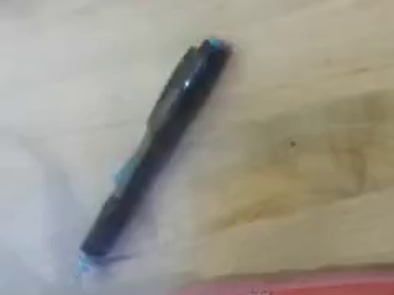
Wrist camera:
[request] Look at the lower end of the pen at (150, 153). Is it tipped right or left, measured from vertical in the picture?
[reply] Left.
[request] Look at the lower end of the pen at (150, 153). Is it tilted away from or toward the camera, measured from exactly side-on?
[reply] Away.
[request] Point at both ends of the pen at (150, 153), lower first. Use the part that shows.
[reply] (82, 273) and (216, 37)
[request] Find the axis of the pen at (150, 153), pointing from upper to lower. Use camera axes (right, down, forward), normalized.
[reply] (-0.47, 0.84, 0.28)
